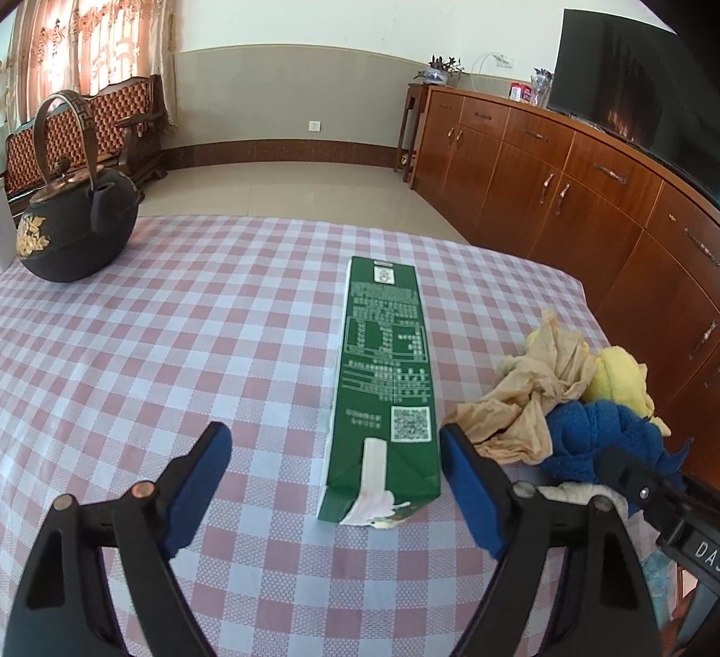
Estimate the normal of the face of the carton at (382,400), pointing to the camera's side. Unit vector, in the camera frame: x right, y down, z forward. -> [0.15, -0.70, -0.70]
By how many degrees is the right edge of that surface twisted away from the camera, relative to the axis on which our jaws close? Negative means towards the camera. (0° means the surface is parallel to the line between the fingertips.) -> 4
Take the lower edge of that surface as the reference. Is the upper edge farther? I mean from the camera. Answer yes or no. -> Yes
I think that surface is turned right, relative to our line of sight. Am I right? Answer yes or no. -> Yes
